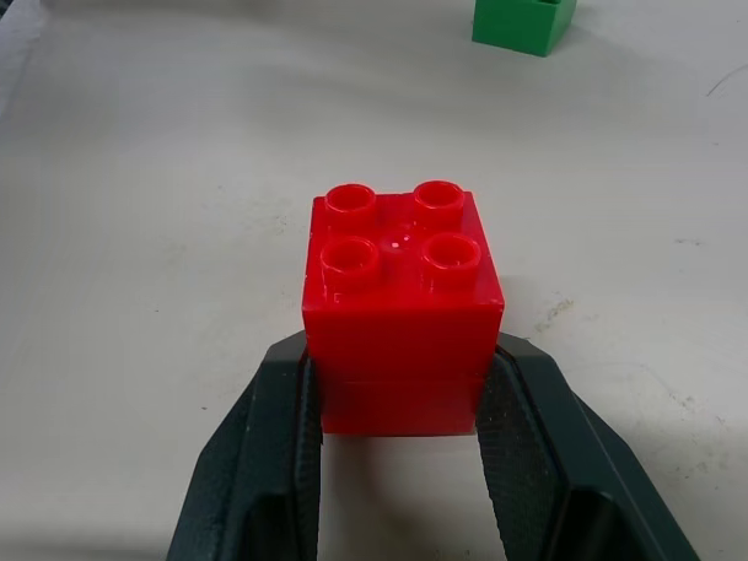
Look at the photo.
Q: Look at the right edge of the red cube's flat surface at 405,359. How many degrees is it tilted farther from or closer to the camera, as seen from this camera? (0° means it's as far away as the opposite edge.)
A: Farther from the camera by 4°.
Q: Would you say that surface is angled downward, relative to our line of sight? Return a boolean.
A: True
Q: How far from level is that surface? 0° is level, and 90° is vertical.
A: 76°.
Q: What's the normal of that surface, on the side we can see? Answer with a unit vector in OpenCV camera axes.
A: x=0.01, y=0.61, z=-0.79
